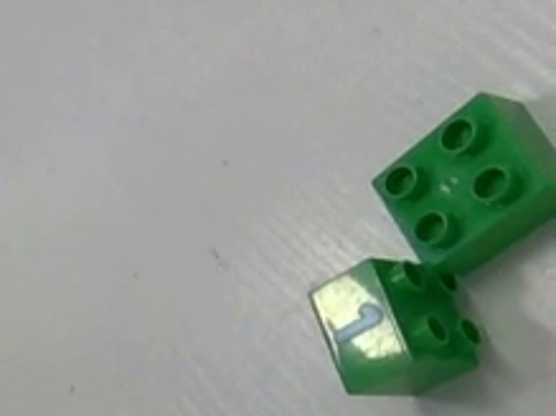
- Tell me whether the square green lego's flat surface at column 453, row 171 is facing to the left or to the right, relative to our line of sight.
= Left
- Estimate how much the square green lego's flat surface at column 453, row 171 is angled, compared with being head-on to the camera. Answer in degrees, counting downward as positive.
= -10
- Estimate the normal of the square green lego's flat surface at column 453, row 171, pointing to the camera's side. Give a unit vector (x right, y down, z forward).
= x=-0.56, y=-0.14, z=-0.82
